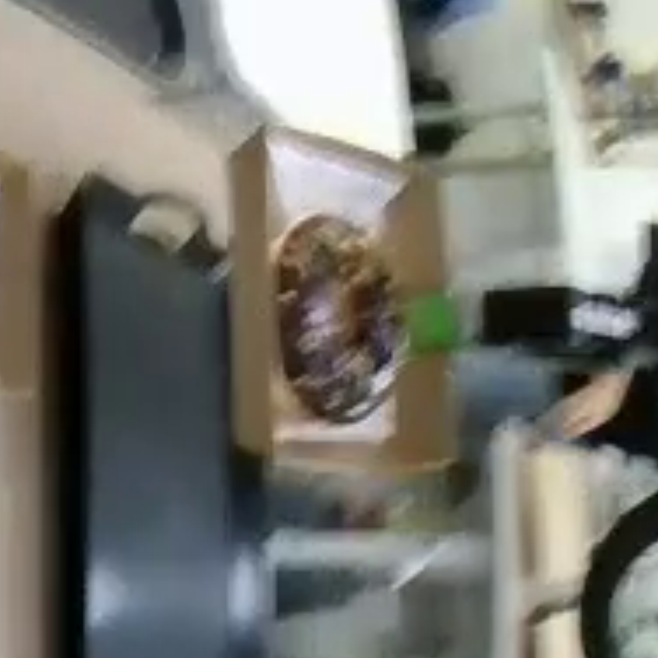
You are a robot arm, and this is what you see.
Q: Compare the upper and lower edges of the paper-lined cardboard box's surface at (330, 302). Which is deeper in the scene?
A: The upper edge
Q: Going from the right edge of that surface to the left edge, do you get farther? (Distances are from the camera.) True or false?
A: False
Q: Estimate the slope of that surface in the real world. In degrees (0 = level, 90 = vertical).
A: 18°
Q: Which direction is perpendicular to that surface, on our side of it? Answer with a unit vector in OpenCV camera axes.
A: [0.80, -0.10, -0.59]
